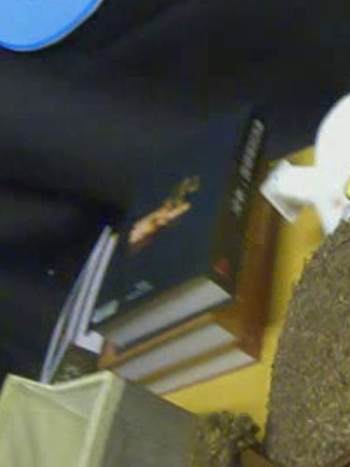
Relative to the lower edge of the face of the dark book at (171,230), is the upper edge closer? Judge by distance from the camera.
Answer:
No
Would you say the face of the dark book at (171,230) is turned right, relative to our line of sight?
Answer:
No
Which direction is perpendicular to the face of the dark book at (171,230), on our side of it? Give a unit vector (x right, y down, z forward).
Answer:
(-0.70, -0.59, -0.41)
